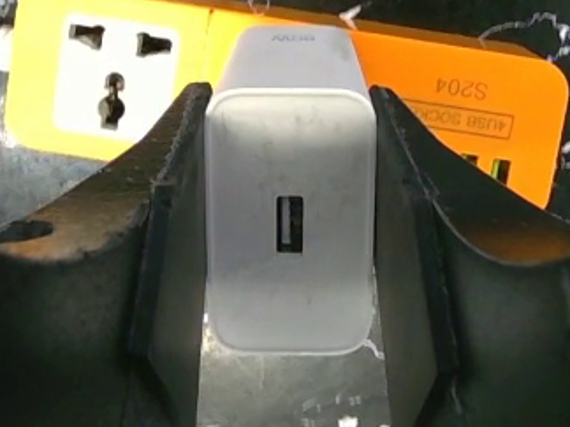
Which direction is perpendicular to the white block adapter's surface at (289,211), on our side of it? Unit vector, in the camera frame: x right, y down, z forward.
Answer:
x=-0.05, y=0.39, z=-0.92
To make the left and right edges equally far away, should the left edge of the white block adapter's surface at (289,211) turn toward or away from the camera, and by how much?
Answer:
turn it 3° toward the camera
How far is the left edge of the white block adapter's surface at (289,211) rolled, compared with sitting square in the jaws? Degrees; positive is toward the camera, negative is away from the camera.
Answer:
-2
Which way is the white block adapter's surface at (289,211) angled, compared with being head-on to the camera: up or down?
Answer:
down
